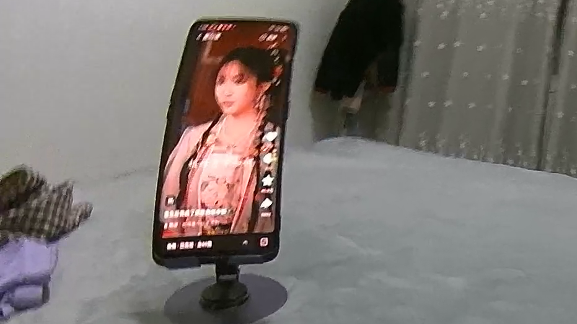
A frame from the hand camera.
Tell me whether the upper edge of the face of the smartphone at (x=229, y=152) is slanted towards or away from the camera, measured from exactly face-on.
away
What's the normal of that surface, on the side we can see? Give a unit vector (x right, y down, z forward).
[0.10, -0.35, -0.93]
